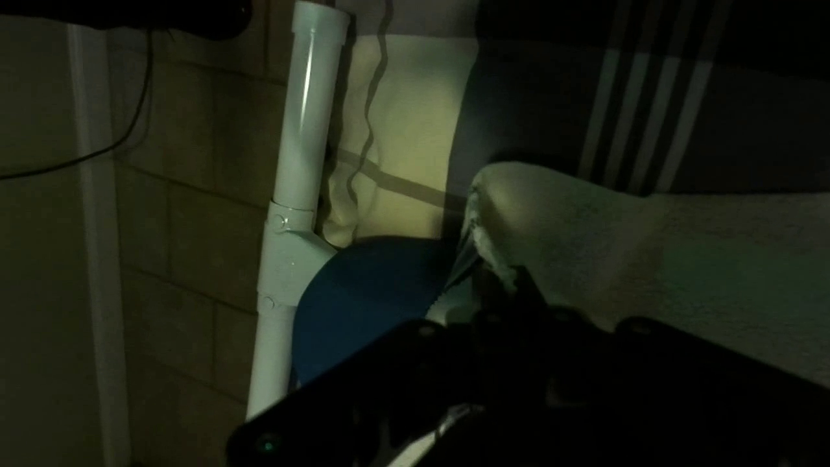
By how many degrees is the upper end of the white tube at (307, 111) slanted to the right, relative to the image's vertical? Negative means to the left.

7

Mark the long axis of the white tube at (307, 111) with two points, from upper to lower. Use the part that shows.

(319, 5) and (296, 209)

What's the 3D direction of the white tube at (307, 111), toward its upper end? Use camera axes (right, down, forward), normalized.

[0.19, -0.93, -0.31]

